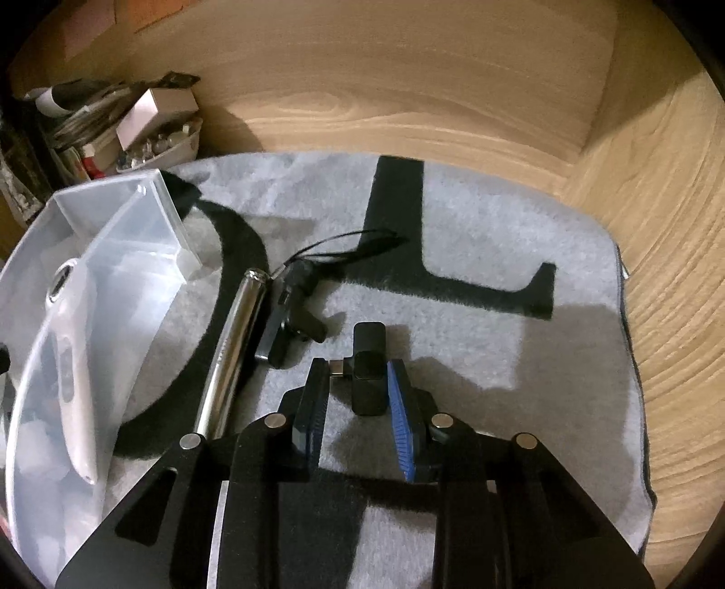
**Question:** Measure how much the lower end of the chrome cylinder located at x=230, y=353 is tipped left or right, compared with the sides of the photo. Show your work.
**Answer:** Ends: lower x=206, y=439; upper x=260, y=269
Result: left by 18°

